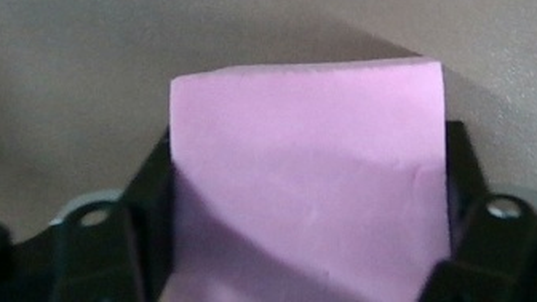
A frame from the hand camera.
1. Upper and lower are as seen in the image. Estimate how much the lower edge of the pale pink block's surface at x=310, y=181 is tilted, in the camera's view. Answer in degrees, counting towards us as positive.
-10
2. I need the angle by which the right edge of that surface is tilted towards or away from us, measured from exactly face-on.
6° towards
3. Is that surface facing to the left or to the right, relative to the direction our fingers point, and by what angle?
2° left
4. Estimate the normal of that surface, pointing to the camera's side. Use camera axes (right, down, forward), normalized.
[-0.17, 0.13, -0.98]
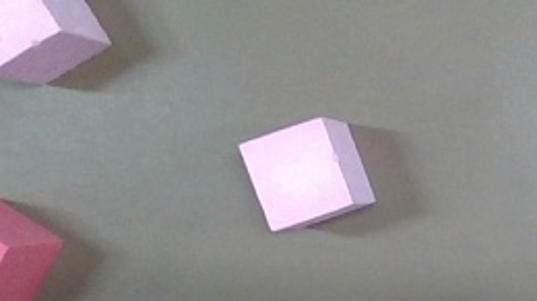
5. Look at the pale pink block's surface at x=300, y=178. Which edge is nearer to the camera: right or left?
Right
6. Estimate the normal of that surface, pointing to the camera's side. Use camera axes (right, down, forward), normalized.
[-0.39, -0.03, -0.92]
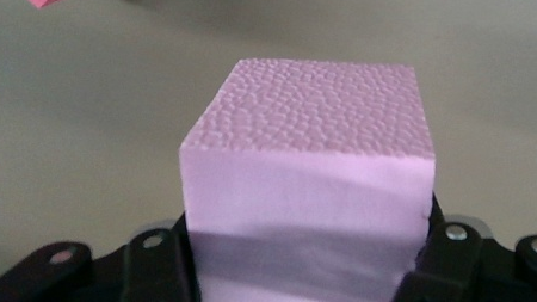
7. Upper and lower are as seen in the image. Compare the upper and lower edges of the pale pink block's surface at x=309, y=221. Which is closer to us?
Upper
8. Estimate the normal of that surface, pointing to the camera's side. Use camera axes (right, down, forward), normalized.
[-0.17, 0.55, -0.82]
